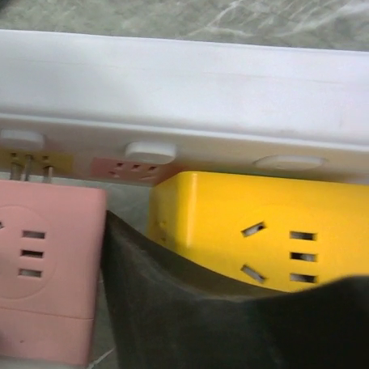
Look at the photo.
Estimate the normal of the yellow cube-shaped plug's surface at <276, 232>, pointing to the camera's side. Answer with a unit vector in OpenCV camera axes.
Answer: (0.25, -0.13, -0.96)
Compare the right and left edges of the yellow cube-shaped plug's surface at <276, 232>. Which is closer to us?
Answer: the left edge
